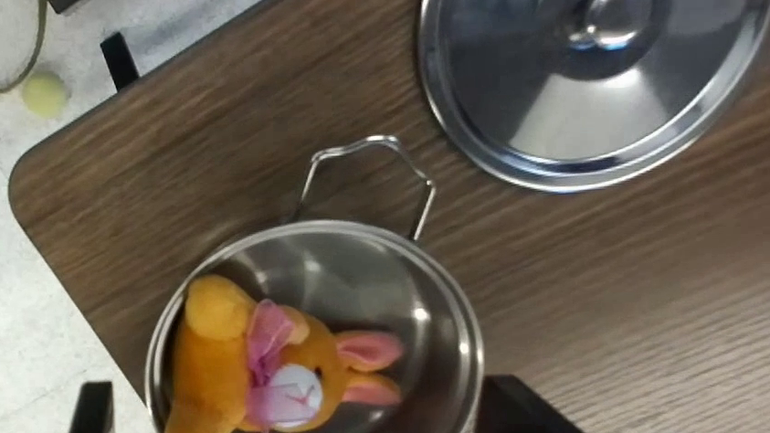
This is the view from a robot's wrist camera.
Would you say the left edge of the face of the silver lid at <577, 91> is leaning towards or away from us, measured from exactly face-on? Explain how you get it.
Normal (right, down, forward): x=0.22, y=0.21, z=-0.95
Result: Towards

